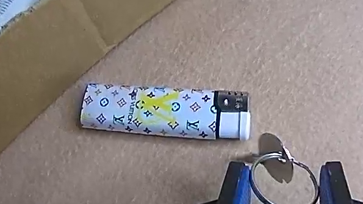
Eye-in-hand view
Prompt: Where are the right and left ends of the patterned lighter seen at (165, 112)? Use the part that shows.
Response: (251, 119) and (81, 104)

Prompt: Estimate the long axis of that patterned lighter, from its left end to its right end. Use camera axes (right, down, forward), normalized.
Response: (0.98, 0.07, -0.21)

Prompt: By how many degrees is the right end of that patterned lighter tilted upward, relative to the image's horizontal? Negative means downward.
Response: -5

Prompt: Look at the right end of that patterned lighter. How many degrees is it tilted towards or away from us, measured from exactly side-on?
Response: 15° towards

